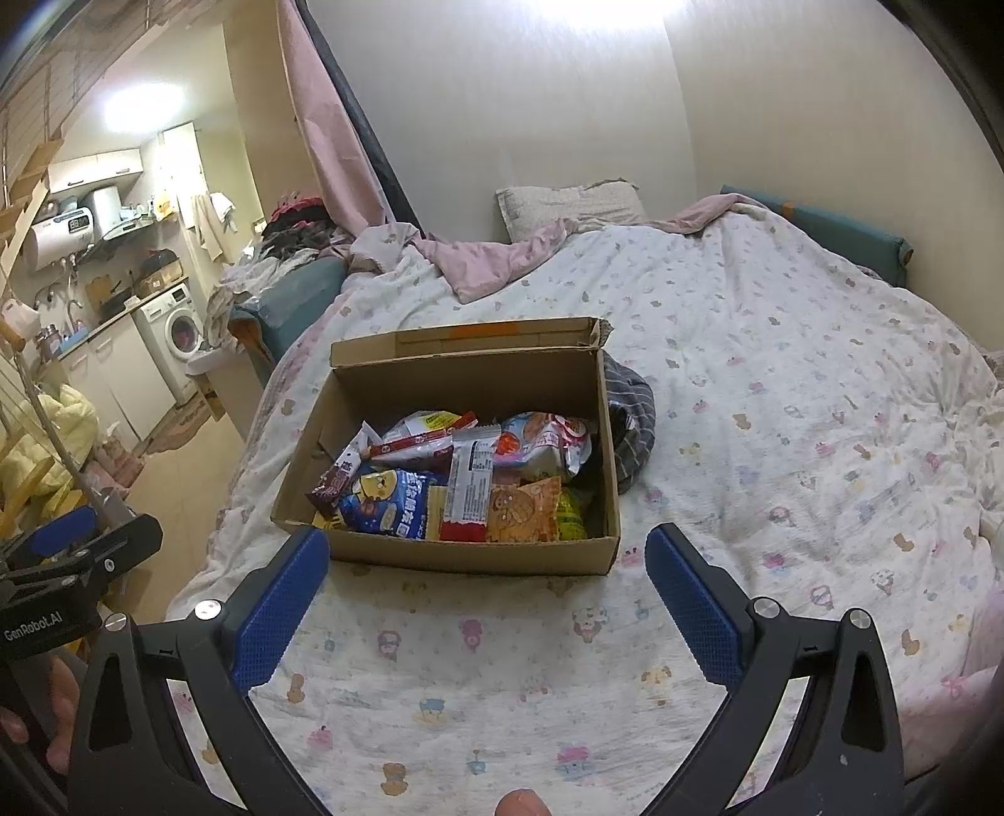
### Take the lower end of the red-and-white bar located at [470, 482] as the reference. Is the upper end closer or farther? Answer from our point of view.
farther

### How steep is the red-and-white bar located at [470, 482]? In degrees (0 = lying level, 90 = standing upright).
26°

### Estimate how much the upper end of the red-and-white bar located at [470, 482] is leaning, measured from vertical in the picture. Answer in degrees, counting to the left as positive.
-8

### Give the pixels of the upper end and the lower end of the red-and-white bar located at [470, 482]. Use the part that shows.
[478, 421] and [461, 543]

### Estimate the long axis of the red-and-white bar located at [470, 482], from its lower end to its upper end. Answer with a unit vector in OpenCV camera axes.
x=0.11, y=-0.89, z=0.45

